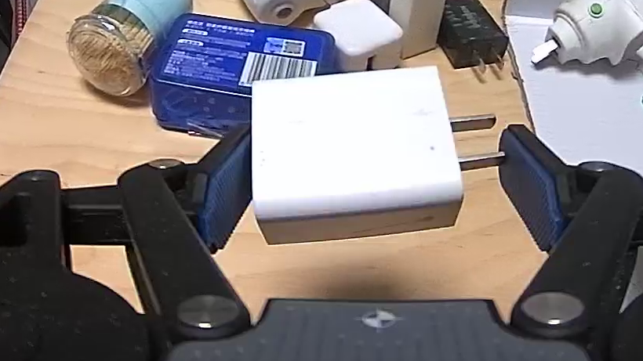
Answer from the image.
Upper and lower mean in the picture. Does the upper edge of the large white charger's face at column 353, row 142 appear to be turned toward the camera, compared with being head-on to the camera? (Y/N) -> N
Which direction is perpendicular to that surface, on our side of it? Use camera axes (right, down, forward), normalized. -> x=-0.06, y=-0.42, z=-0.91
